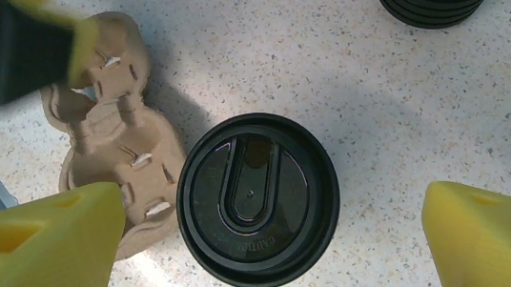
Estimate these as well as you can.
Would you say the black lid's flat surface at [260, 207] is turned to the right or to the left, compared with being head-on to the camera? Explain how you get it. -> Normal (right, down, forward): [-0.23, -0.15, -0.96]
Result: Left.
